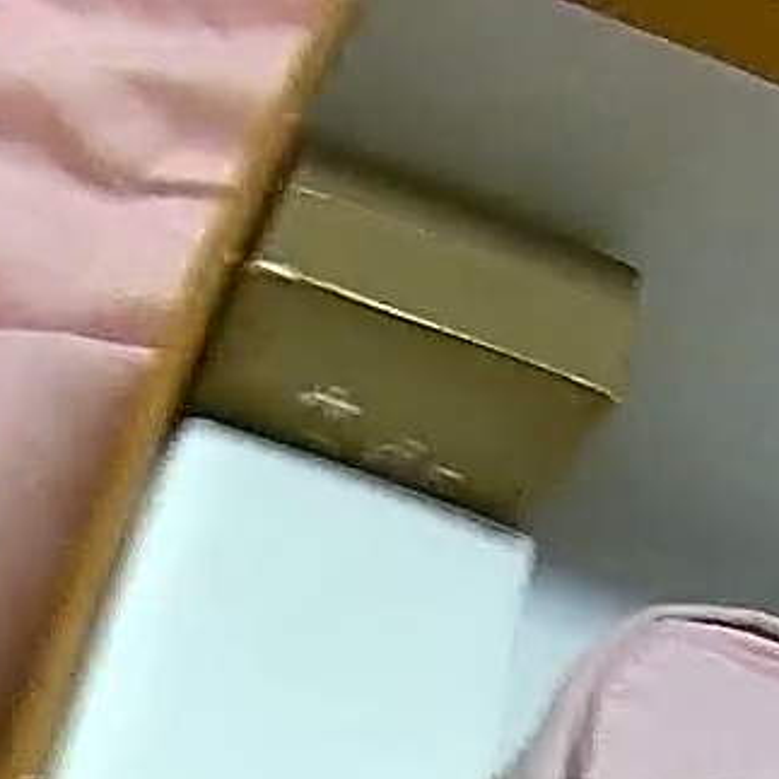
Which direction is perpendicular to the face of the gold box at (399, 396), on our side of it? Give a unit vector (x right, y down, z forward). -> (-0.08, 0.48, -0.87)
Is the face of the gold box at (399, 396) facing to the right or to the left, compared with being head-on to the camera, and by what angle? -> Left by 5°
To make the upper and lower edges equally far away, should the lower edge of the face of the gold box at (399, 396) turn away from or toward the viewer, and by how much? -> Turn it toward the viewer by 29°
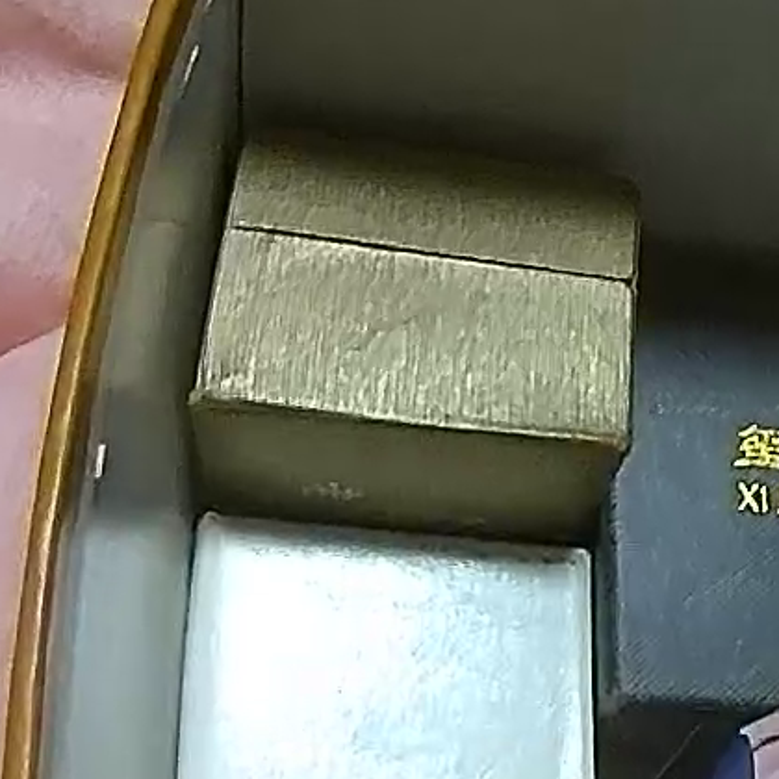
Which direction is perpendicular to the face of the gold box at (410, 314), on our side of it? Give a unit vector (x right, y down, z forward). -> (0.09, -0.40, -0.91)
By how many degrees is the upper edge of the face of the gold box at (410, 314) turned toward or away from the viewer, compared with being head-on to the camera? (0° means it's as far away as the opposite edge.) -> Away by 27°
